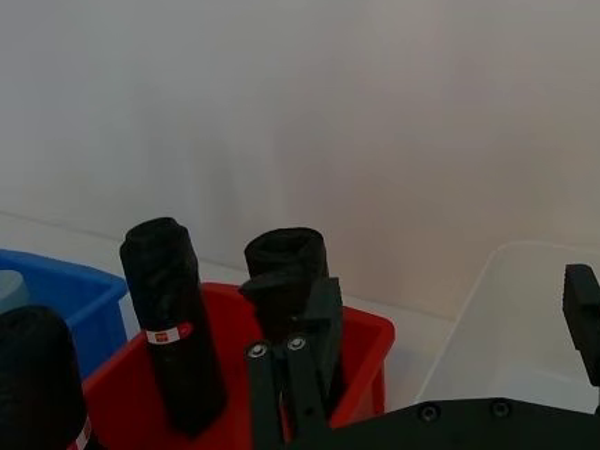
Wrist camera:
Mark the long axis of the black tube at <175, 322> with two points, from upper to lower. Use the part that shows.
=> <151, 220> and <202, 432>
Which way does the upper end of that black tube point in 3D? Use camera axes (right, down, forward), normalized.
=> x=-0.13, y=-0.85, z=-0.50
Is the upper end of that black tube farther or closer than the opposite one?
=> closer
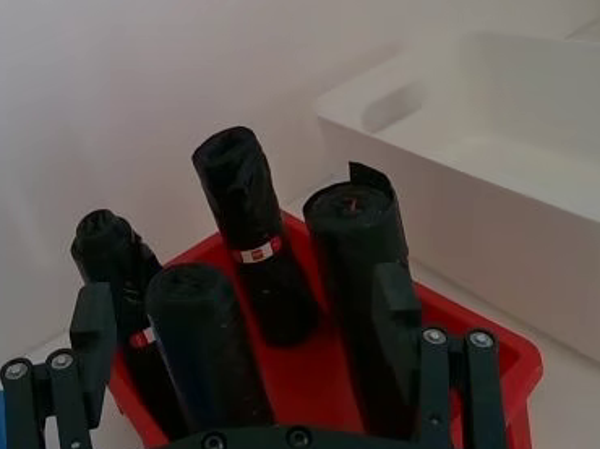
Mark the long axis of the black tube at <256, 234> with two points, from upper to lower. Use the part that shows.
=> <219, 132> and <297, 343>
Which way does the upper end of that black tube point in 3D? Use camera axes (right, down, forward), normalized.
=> x=-0.26, y=-0.79, z=-0.55
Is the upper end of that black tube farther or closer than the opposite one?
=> closer
